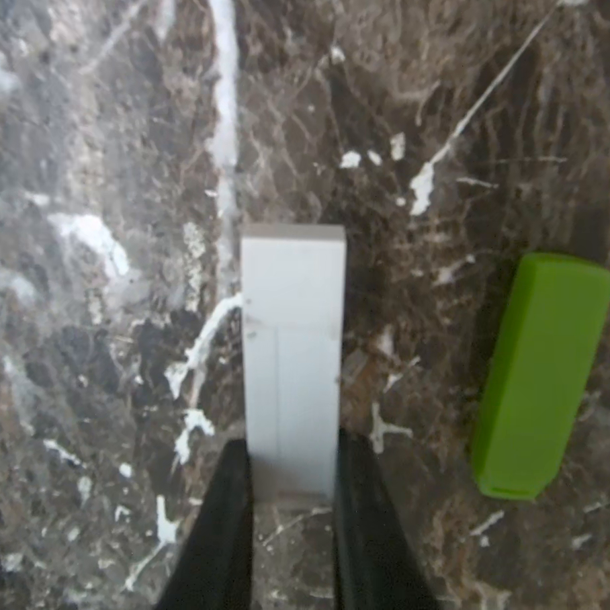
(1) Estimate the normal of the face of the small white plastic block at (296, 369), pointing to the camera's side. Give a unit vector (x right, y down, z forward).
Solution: x=-0.04, y=0.49, z=-0.87
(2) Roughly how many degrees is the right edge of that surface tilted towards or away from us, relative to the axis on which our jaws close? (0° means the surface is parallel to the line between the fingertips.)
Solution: Towards by 3 degrees.
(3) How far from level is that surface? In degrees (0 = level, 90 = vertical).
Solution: 6 degrees.
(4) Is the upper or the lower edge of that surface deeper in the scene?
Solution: Lower.
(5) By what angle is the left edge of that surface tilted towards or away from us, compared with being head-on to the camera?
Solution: Away by 4 degrees.
